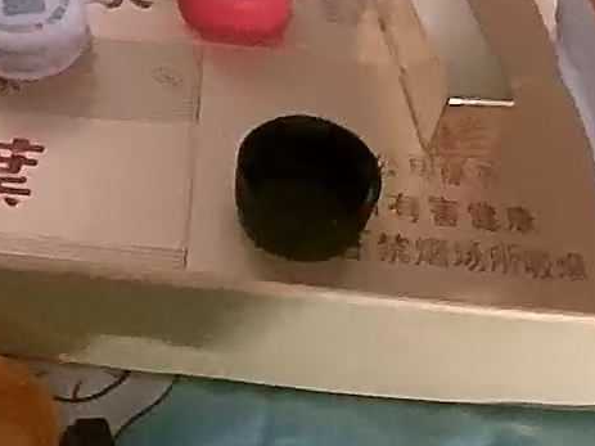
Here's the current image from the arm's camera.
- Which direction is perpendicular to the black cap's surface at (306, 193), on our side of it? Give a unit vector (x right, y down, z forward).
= x=0.07, y=-0.48, z=-0.87
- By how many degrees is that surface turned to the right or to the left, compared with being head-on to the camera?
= to the right by 5 degrees
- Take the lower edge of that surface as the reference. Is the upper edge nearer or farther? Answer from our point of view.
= farther
